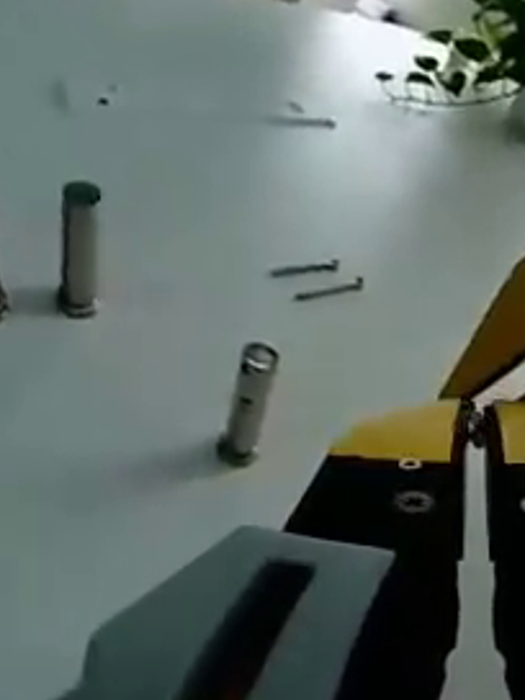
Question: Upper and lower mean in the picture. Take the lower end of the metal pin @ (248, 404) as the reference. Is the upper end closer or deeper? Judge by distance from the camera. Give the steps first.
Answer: Ends: upper (265, 343); lower (234, 464)
Axis, lower to upper (right, down, forward): (0.21, -0.70, -0.68)
Result: Closer.

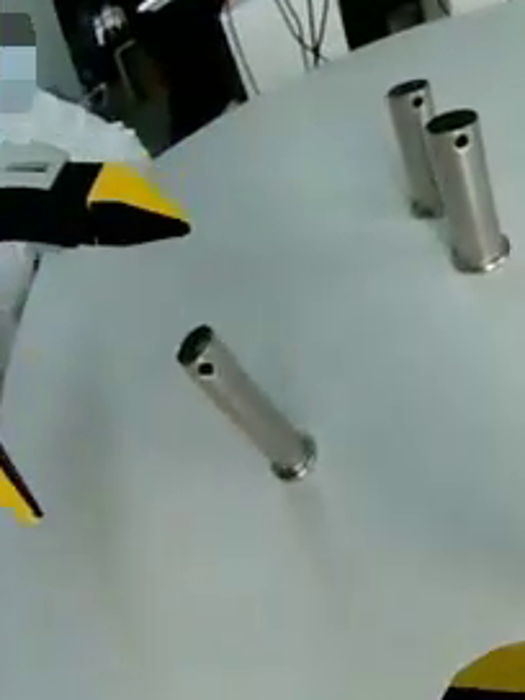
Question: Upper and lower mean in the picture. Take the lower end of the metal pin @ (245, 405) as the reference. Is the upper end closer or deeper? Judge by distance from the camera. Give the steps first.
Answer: Ends: upper (187, 337); lower (308, 470)
Axis, lower to upper (right, down, forward): (-0.51, -0.62, -0.60)
Result: Closer.

